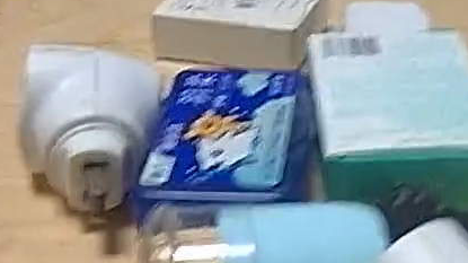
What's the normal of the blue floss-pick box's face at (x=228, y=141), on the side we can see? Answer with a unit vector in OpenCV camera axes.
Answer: x=-0.05, y=-0.84, z=-0.55
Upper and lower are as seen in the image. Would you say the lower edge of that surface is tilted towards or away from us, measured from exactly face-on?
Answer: towards
